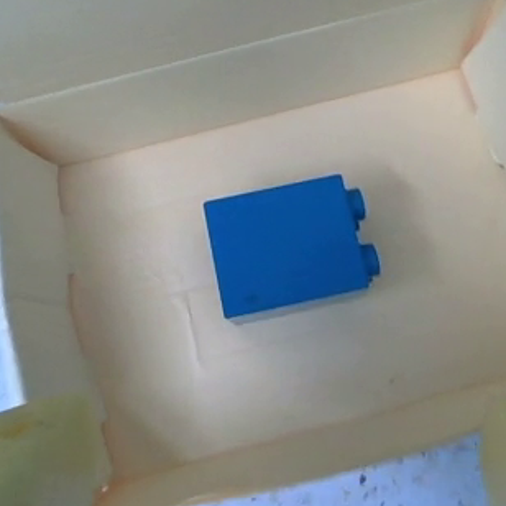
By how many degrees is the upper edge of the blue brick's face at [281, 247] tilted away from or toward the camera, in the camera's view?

away by 8 deg

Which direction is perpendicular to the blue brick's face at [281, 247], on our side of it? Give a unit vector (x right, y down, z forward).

x=-0.05, y=-0.13, z=-0.99

